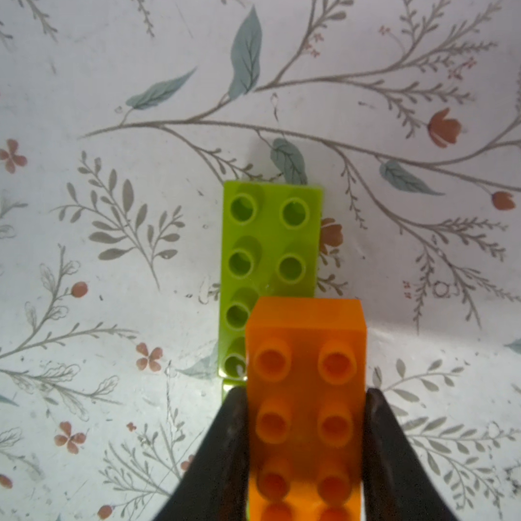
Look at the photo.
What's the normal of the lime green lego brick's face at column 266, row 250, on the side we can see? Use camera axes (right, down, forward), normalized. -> [-0.16, 0.21, -0.97]
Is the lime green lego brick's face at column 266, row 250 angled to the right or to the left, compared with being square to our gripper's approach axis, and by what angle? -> 1 deg to the left
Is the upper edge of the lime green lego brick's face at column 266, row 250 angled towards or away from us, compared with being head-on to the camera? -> towards us
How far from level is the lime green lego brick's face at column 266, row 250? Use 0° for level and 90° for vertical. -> 5 deg
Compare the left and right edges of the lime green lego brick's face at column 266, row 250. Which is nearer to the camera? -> the right edge
